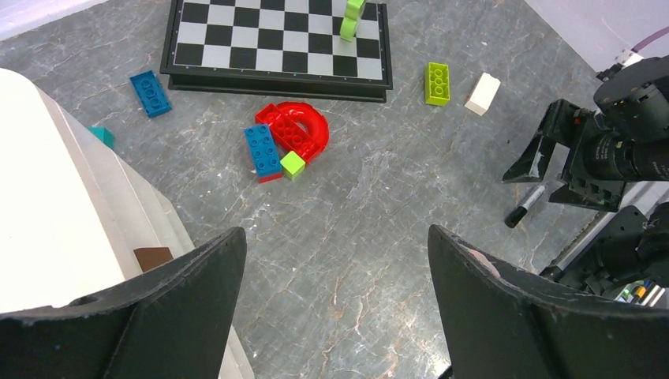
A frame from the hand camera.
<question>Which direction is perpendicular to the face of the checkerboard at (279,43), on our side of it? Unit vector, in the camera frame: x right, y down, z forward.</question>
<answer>x=0.13, y=-0.30, z=-0.94</answer>
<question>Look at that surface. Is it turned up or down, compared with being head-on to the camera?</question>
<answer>up</answer>
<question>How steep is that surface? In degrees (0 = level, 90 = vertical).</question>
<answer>0°</answer>
